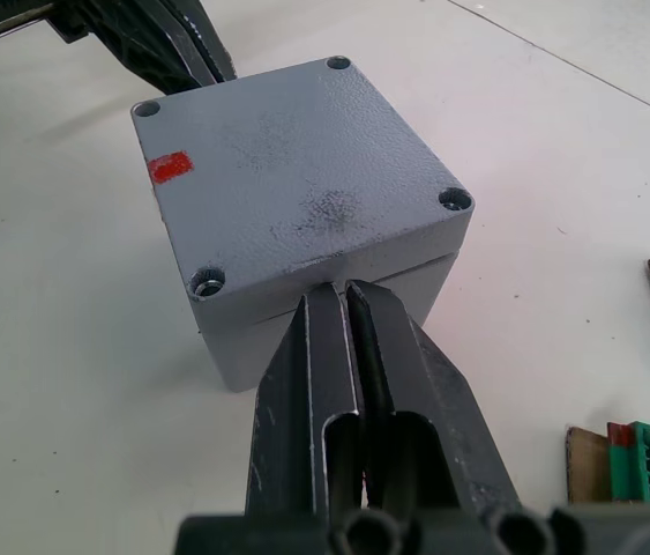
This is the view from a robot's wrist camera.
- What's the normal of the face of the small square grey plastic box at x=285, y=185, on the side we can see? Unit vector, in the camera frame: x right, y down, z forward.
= (0.02, -0.58, -0.82)
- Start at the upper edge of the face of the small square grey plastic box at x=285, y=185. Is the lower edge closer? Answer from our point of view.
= yes
